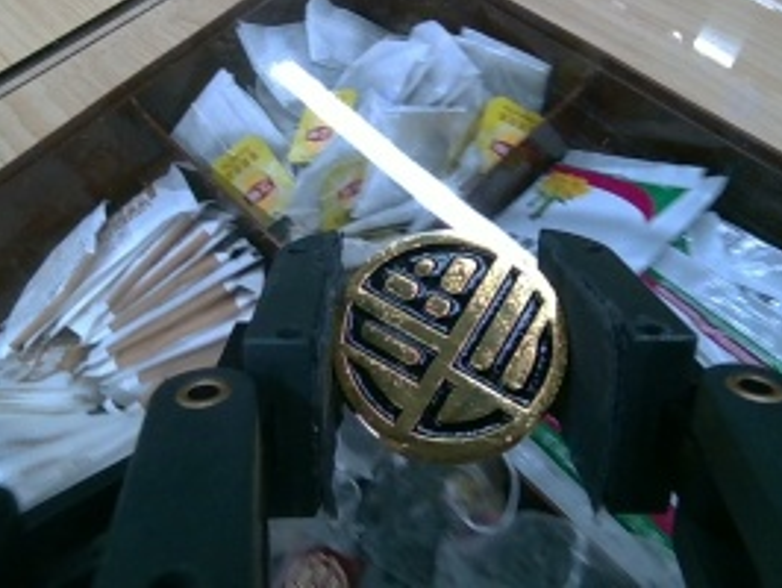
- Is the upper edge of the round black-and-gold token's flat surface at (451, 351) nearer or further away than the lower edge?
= Further away
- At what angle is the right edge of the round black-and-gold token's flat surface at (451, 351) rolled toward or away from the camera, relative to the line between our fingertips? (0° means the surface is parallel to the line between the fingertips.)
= 5 degrees toward
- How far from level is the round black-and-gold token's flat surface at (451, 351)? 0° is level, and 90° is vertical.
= 2 degrees
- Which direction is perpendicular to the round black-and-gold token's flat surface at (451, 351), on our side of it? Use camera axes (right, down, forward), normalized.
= (-0.07, -0.40, -0.91)
